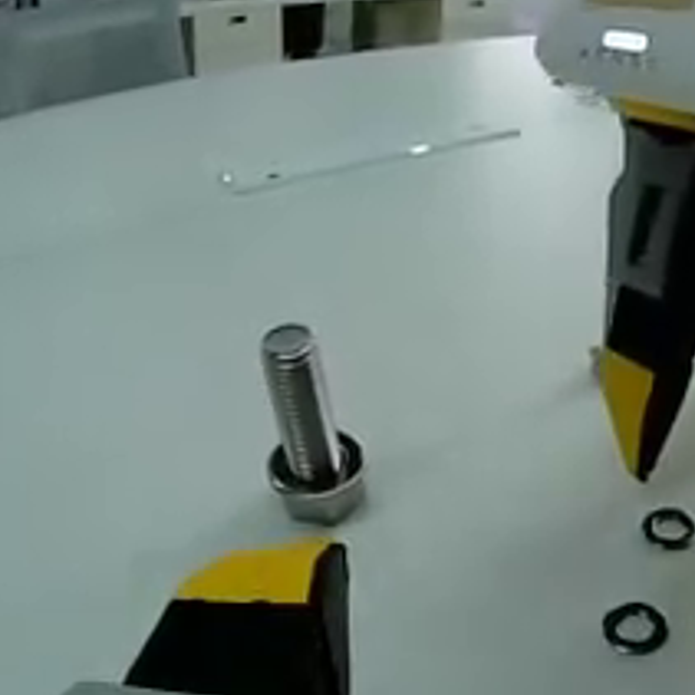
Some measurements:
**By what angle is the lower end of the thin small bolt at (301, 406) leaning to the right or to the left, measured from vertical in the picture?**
To the right by 13 deg

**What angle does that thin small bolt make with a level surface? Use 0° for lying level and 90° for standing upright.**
87 deg

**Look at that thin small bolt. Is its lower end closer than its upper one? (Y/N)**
N

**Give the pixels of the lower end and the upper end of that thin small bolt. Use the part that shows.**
(322, 487) and (284, 324)

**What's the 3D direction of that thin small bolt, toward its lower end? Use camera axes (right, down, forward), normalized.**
(0.14, 0.87, 0.47)

